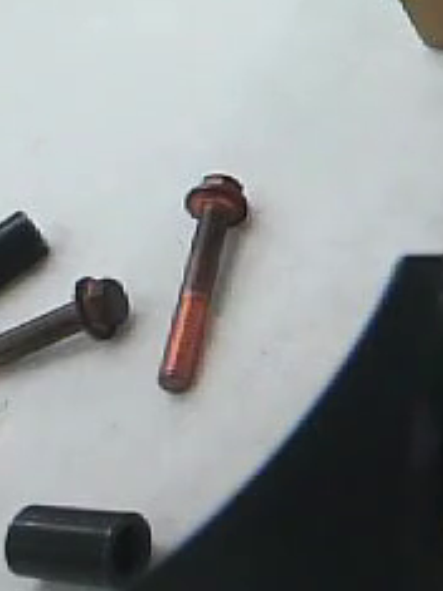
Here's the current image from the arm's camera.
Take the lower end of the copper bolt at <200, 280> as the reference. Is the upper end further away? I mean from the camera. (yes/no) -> yes
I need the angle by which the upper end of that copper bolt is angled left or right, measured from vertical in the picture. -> right by 13°
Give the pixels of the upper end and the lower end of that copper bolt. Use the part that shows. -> <224, 175> and <175, 392>
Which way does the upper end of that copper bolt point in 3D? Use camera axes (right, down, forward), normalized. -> x=0.14, y=-0.79, z=0.59
